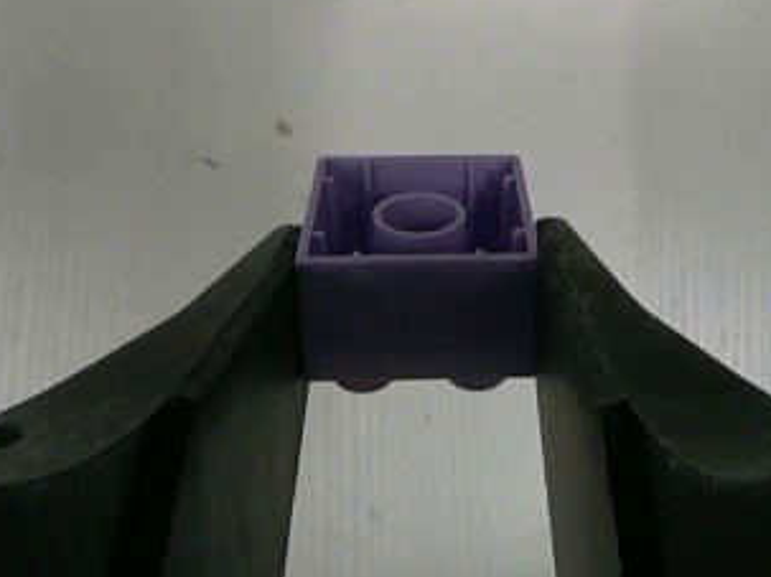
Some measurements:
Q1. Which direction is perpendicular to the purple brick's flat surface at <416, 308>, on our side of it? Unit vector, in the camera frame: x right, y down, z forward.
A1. [-0.03, 0.53, -0.85]

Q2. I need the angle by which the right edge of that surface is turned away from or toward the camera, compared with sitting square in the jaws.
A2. 2 degrees away.

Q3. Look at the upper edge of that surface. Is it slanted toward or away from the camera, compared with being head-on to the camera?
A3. Toward.

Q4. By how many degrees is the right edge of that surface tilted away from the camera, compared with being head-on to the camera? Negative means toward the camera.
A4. 0

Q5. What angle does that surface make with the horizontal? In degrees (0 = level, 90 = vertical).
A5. 29 degrees.

